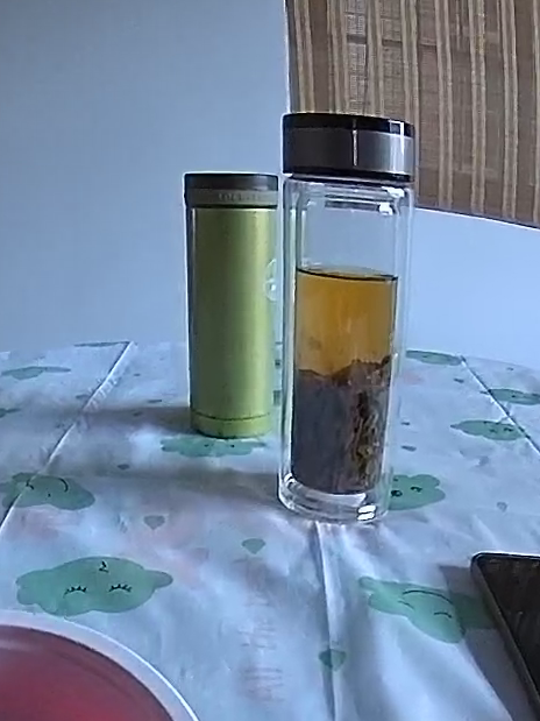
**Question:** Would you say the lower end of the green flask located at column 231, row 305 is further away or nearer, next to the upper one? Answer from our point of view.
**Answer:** Further away.

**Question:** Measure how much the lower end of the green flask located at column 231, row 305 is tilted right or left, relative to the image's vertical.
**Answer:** 1° right.

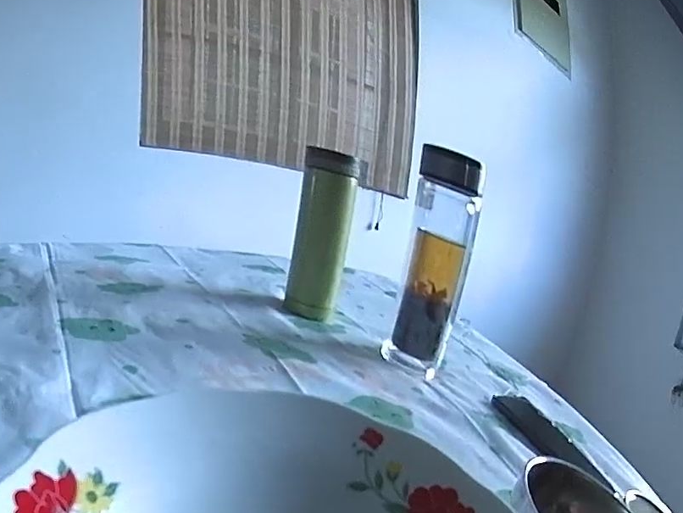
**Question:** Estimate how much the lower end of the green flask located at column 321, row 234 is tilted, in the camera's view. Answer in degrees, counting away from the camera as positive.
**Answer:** 5

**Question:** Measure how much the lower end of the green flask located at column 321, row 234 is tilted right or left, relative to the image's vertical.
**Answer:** 10° left.

